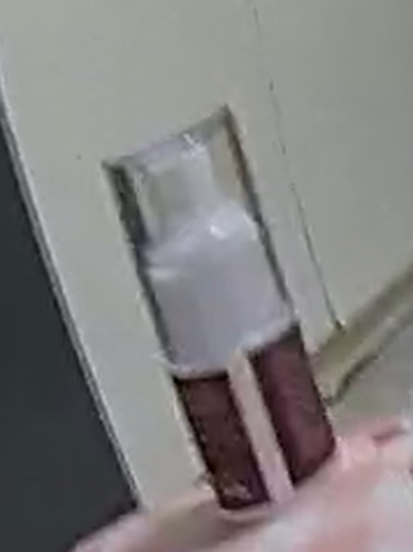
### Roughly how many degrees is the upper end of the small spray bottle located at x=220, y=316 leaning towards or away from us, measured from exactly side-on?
6° towards us

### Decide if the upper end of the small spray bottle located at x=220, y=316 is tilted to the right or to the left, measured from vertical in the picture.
to the left

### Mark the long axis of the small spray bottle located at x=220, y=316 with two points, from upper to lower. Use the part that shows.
x=168, y=132 and x=282, y=499

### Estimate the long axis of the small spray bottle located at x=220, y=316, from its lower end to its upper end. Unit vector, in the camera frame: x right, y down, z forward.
x=-0.35, y=-0.93, z=-0.08

